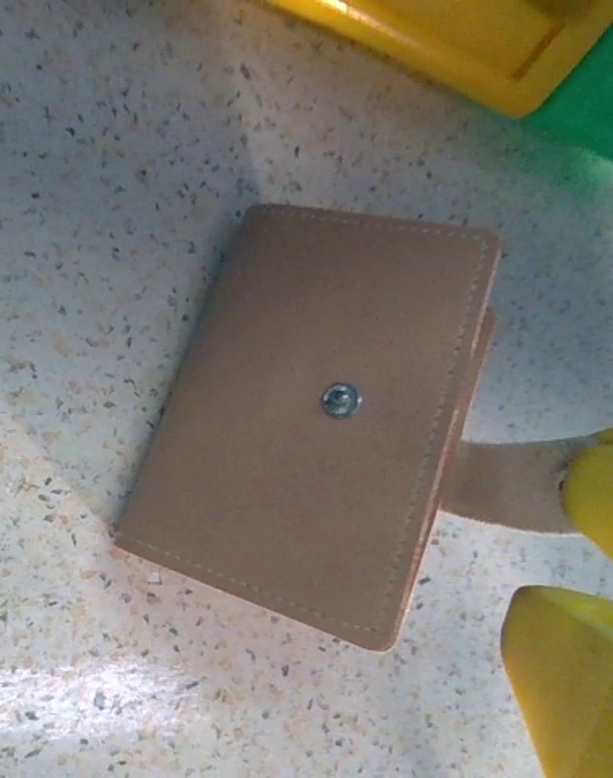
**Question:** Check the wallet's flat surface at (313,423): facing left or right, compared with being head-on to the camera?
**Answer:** left

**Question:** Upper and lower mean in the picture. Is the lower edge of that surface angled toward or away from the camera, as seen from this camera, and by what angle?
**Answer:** 16 degrees toward

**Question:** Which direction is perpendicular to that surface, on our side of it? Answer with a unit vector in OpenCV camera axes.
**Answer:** [-0.28, -0.31, -0.91]

